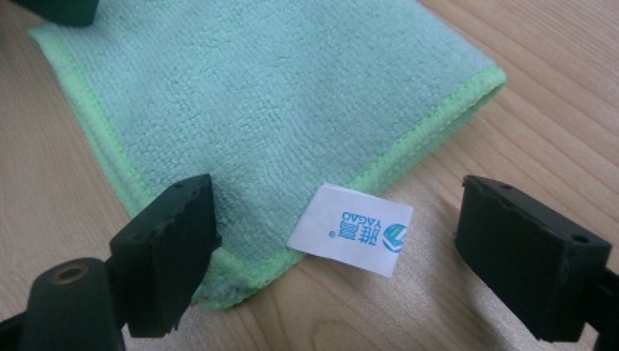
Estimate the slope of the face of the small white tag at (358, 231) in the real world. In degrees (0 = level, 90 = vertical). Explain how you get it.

Normal (right, down, forward): (-0.17, -0.32, -0.93)
Up: (-0.05, -0.39, -0.92)
Result: 8°

